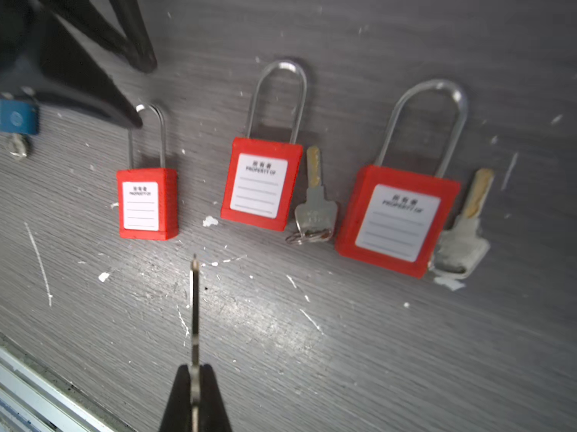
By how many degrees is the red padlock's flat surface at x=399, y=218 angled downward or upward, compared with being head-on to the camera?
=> 6 degrees down
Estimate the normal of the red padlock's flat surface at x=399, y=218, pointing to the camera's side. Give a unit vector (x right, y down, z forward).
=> x=-0.02, y=0.09, z=-1.00
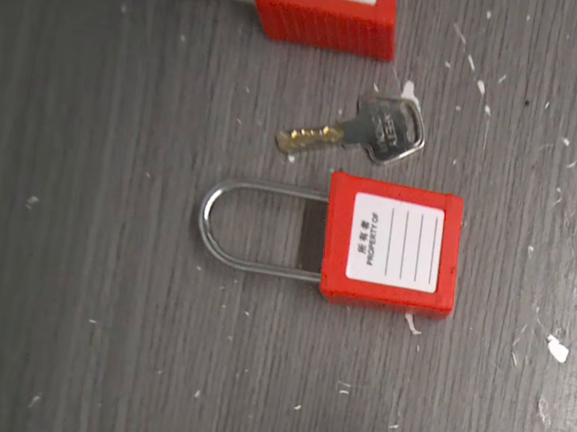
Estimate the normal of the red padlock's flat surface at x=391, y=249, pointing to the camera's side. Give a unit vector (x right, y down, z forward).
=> x=-0.15, y=-0.30, z=-0.94
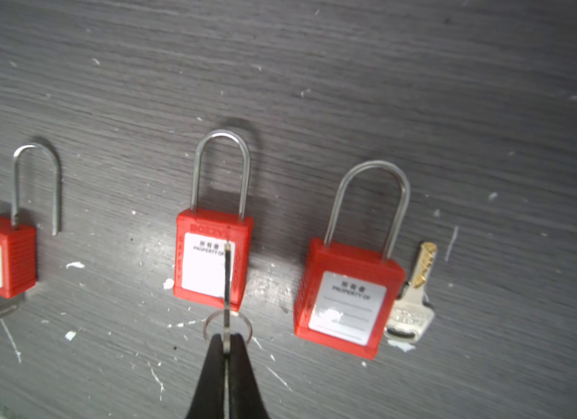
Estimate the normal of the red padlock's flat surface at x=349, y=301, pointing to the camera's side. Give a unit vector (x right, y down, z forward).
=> x=0.00, y=0.21, z=-0.98
